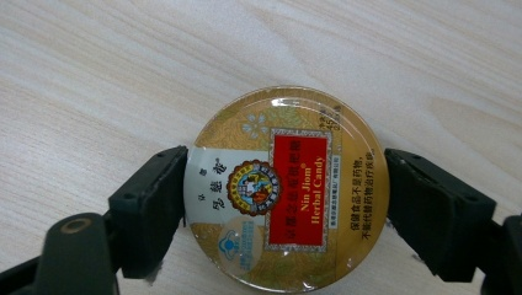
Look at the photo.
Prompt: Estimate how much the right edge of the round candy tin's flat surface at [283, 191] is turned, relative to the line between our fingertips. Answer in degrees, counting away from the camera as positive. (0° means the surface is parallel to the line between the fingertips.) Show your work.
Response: Normal (right, down, forward): [0.06, -0.03, -1.00]
Line between the fingertips: [1.00, 0.01, 0.01]
Result: 3

